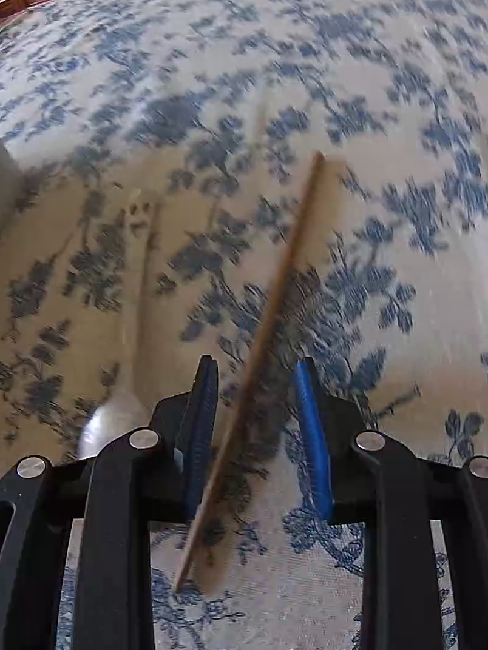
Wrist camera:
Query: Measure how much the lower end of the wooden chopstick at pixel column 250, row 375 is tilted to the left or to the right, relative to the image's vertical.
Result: 18 degrees to the left
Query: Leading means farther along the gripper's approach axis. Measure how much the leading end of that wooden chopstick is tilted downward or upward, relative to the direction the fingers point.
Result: 47 degrees upward
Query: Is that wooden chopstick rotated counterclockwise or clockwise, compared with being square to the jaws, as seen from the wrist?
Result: Clockwise
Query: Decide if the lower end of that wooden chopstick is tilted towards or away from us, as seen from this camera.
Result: Towards us
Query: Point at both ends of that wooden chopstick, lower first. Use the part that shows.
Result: column 174, row 591 and column 321, row 152
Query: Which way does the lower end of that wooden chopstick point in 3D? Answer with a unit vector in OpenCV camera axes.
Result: x=-0.31, y=0.89, z=-0.34
